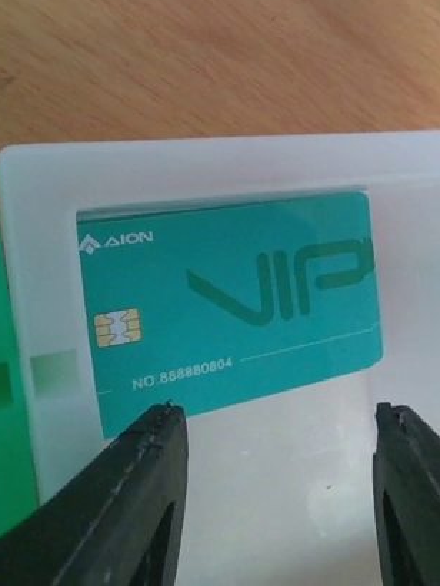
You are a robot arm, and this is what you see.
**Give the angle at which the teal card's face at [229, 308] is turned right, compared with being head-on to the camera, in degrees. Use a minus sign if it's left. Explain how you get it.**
Normal (right, down, forward): [0.33, 0.09, -0.94]
Result: 20

